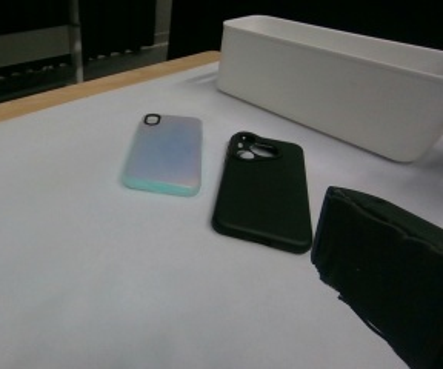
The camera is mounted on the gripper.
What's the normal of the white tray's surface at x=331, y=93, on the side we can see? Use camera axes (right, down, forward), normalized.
(-0.62, 0.41, -0.67)

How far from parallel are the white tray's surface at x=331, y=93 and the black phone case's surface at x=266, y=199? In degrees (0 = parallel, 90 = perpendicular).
87 deg.

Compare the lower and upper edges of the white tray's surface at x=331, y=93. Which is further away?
Lower.

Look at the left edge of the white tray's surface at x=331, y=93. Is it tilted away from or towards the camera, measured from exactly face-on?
Away.

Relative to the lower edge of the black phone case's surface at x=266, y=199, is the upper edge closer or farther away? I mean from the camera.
Farther away.

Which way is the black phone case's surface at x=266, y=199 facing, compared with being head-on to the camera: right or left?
Right.

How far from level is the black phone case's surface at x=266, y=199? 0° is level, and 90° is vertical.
1 deg.

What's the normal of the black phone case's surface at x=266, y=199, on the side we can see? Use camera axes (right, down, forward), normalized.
(0.20, -0.78, -0.59)

